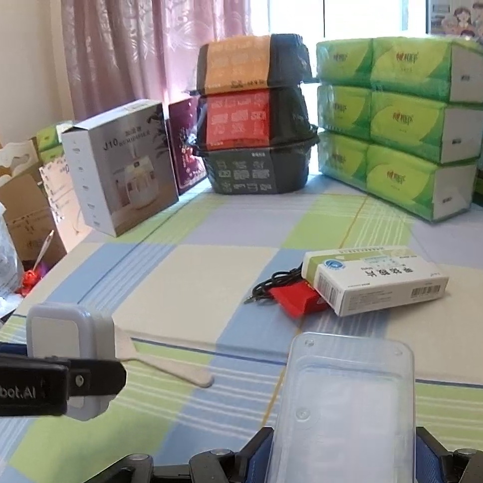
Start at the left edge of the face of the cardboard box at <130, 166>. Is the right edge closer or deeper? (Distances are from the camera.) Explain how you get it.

Normal (right, down, forward): x=0.71, y=0.24, z=-0.66
Result: Deeper

